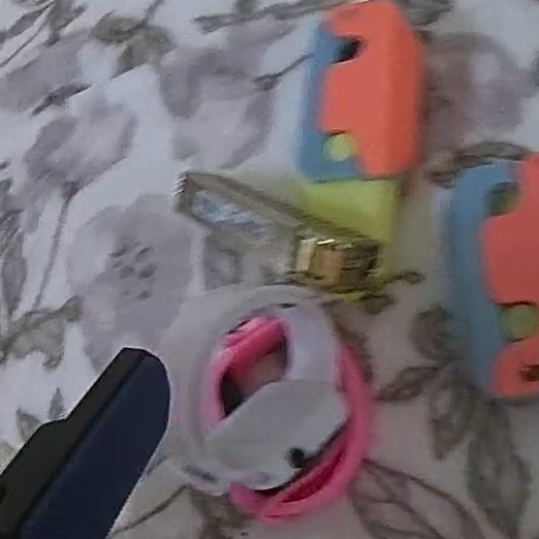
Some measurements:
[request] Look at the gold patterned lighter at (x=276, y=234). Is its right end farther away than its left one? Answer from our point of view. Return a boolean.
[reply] false
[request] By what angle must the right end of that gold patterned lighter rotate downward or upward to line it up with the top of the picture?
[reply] turn it upward by 27 deg
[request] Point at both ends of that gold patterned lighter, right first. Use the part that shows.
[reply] (x=376, y=283) and (x=178, y=183)
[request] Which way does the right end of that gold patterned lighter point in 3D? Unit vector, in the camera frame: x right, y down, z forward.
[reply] (0.65, 0.36, -0.66)
